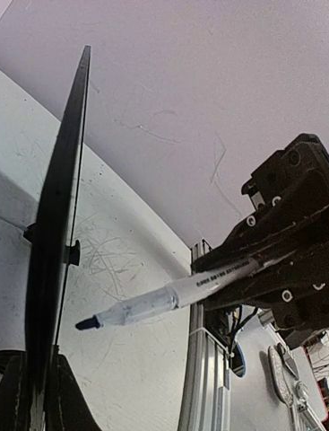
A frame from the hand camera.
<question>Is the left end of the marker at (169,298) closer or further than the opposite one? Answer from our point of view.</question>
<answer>Closer</answer>
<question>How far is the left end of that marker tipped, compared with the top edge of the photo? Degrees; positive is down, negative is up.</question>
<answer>20</answer>
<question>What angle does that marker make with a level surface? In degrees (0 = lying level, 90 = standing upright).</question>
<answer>35 deg</answer>
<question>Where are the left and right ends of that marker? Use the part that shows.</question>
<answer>(76,328) and (260,259)</answer>
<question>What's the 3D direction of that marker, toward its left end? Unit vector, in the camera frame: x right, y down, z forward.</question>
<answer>[-0.83, 0.20, -0.52]</answer>
